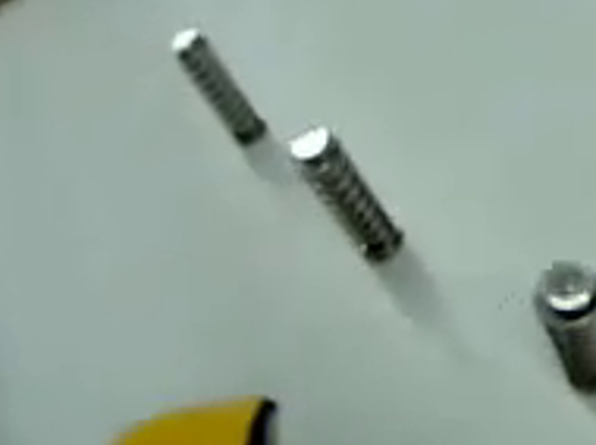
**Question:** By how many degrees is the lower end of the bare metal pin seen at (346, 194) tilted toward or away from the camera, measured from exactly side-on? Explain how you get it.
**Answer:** Ends: lower (390, 255); upper (304, 133)
Axis, upper to lower (right, down, forward): [0.45, 0.54, 0.71]
Result: 47 degrees away

